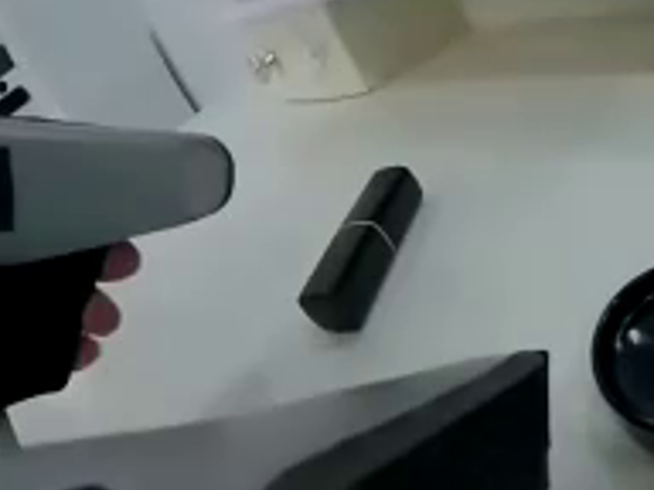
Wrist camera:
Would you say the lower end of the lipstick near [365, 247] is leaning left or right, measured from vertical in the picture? Left
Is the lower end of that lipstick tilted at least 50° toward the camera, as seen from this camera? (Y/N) N
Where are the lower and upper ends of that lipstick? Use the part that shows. [323, 329] and [408, 169]
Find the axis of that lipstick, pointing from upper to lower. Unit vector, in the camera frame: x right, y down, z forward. (-0.43, 0.72, -0.55)
